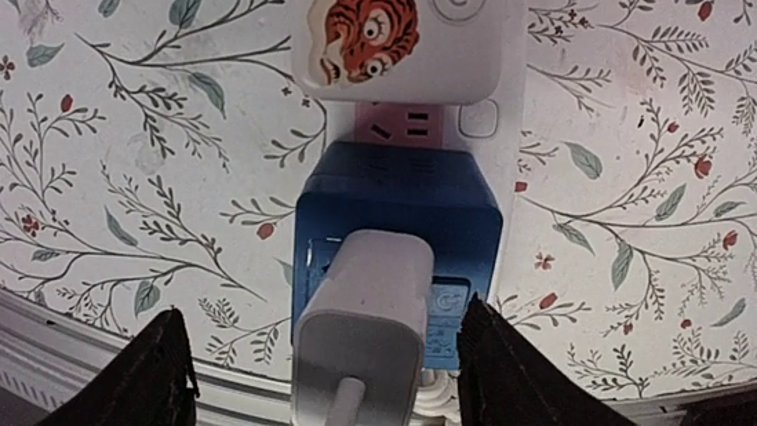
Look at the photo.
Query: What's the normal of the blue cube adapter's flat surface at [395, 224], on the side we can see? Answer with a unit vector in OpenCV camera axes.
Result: [-0.04, 0.32, -0.95]
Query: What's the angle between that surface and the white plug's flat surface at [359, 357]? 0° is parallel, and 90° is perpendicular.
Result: 3 deg
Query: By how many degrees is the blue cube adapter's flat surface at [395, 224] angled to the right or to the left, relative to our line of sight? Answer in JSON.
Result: {"direction": "none", "degrees": 0}
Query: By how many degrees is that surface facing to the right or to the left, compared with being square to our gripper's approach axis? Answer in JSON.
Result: {"direction": "left", "degrees": 10}
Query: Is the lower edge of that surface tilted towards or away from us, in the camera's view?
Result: away
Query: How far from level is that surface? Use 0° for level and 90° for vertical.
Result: 4 deg
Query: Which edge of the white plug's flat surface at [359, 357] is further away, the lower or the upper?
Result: the lower edge
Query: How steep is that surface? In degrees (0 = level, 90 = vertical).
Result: 4 deg
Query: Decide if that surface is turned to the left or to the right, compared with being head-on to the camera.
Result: left
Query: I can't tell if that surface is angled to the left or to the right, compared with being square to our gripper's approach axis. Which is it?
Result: left
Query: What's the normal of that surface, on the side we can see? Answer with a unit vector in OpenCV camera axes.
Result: [-0.10, 0.33, -0.94]
